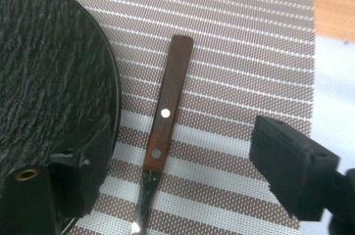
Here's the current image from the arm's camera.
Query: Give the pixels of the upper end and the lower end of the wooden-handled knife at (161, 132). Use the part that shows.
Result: (185, 36) and (136, 234)
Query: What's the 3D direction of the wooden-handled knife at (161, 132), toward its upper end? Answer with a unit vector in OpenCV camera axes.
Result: (0.22, -0.95, 0.22)
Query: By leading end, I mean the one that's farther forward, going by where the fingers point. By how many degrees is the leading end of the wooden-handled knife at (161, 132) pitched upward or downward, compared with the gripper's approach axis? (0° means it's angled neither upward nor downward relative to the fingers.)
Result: up by 60°
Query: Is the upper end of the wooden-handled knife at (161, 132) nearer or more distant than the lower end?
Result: more distant
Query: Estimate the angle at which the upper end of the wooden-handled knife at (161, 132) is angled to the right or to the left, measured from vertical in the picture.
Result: right by 14°
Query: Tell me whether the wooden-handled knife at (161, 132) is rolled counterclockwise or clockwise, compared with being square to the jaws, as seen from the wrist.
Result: CW
